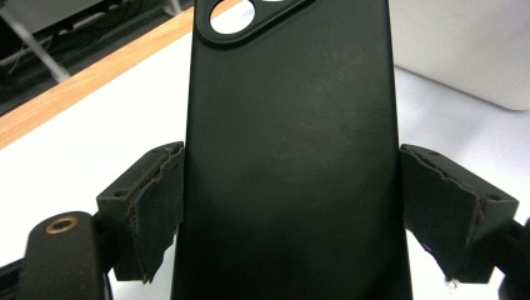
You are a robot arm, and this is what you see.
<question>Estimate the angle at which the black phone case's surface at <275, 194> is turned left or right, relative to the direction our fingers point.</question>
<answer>left by 5 degrees</answer>
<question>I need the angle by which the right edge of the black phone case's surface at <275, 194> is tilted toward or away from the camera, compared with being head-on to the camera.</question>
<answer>toward the camera by 2 degrees</answer>
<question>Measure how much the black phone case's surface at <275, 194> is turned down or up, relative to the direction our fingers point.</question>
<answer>up by 21 degrees</answer>
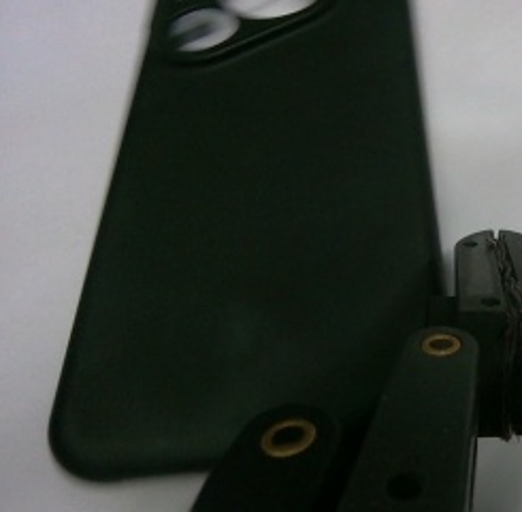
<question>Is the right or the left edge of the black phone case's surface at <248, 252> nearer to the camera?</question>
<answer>the right edge</answer>
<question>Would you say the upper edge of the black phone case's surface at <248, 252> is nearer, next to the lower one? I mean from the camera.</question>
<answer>nope</answer>
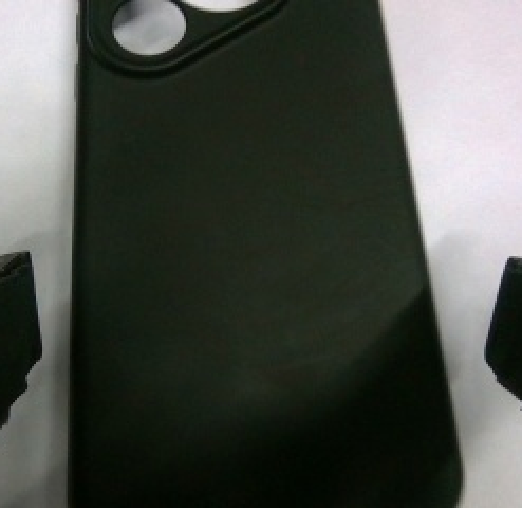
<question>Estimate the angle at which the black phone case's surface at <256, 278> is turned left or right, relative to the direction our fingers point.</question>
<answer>right by 3 degrees</answer>
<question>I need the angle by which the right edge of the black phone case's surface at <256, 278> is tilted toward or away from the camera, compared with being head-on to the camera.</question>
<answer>away from the camera by 7 degrees</answer>
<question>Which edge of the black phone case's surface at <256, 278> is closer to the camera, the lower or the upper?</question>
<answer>the lower edge</answer>
